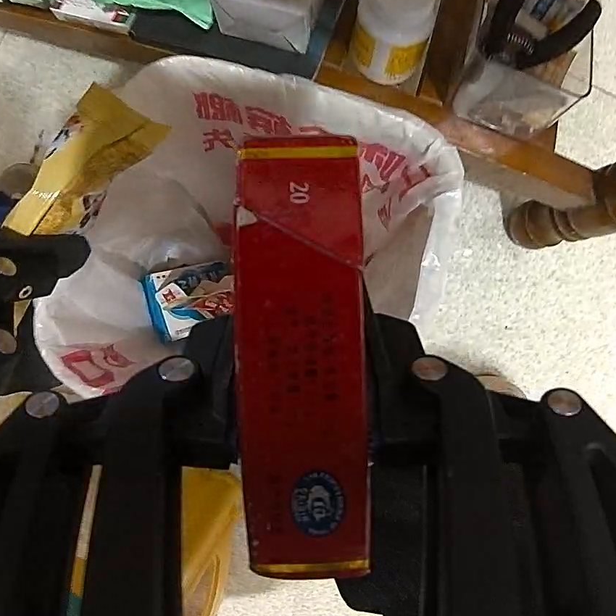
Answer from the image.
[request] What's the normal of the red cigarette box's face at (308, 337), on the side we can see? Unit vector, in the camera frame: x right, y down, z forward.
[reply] (0.01, 0.04, -1.00)
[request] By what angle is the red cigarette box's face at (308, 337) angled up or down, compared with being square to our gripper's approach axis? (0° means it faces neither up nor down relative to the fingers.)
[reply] 29° up
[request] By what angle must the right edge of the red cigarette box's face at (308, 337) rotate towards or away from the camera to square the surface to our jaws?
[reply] 0°
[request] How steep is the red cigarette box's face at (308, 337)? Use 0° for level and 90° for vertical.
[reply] 2°
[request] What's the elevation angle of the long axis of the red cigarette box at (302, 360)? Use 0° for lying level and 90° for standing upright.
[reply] 2°
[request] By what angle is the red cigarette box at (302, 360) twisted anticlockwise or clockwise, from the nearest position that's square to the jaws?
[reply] 2° anticlockwise
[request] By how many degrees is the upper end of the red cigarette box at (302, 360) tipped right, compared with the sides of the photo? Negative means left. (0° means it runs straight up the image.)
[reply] -2
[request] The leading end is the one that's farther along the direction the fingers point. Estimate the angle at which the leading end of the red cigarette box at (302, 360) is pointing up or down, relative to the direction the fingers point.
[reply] 60° up
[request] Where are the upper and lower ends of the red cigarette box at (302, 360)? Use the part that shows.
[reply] (297, 136) and (309, 578)
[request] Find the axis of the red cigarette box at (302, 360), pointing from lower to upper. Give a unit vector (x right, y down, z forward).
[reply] (-0.03, -1.00, -0.03)
